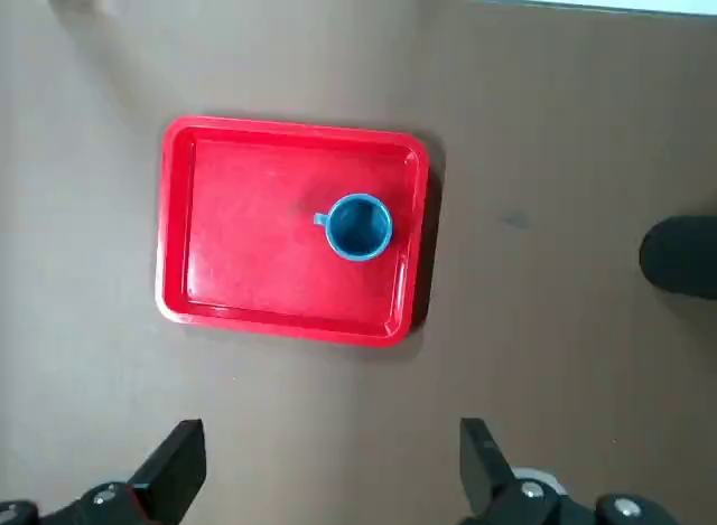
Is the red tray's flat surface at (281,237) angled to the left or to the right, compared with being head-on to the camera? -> to the left
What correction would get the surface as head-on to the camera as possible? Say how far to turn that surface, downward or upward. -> turn it upward by 2°
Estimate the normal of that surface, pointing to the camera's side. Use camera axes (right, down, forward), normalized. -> (-0.07, 0.08, -0.99)
